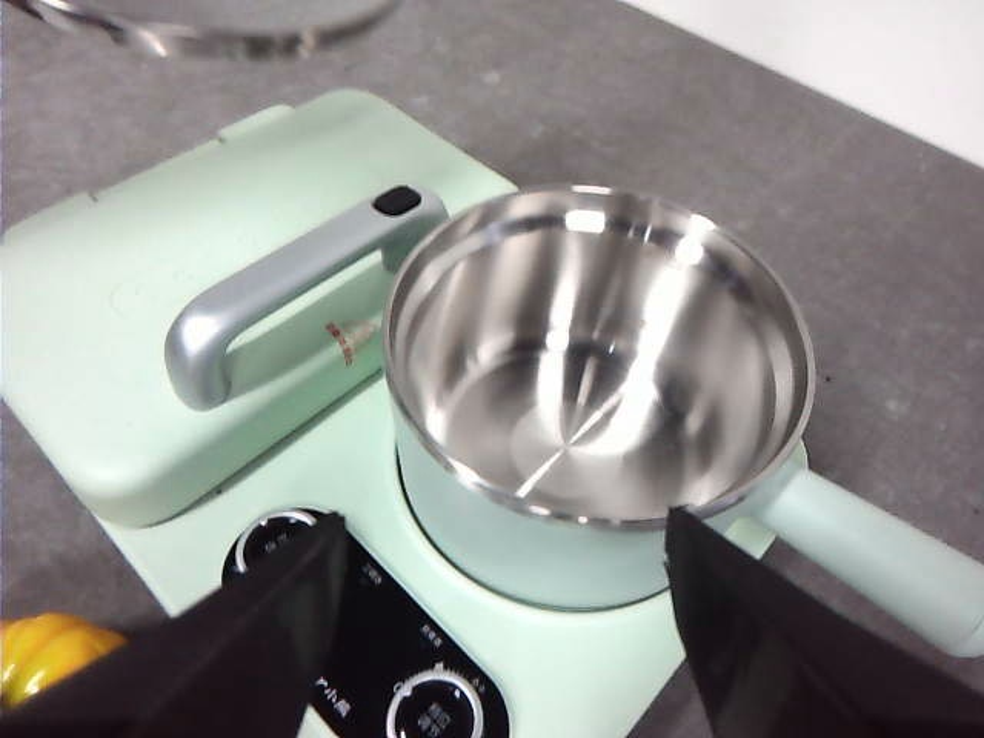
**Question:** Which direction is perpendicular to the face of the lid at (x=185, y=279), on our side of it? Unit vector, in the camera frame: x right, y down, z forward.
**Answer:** [0.05, -0.59, -0.81]

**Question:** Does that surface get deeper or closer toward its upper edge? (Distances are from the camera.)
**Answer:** Deeper

